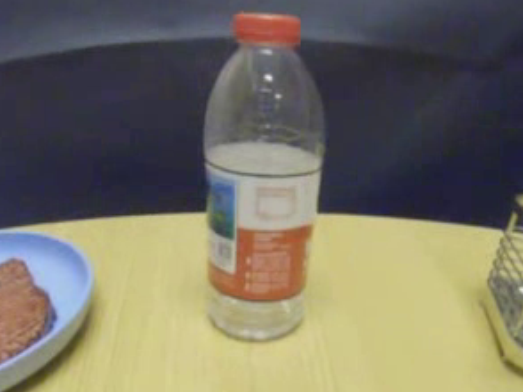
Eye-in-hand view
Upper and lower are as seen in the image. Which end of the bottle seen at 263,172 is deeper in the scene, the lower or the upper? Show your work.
Ends: upper 266,13; lower 253,340
Axis, lower to upper (right, down, forward): x=0.05, y=-0.95, z=-0.29
Result: The lower end.
